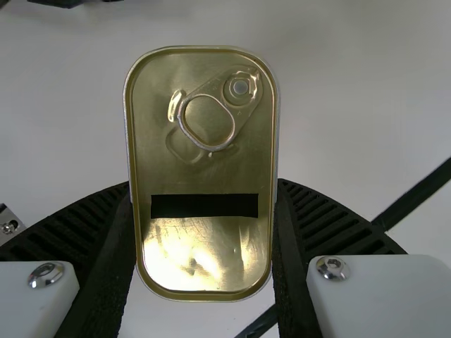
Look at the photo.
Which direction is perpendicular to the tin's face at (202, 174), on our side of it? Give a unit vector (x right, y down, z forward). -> (0.01, 0.17, -0.98)
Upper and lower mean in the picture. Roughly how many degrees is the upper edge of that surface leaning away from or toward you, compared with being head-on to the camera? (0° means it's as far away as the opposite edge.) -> Toward me by 11 degrees.
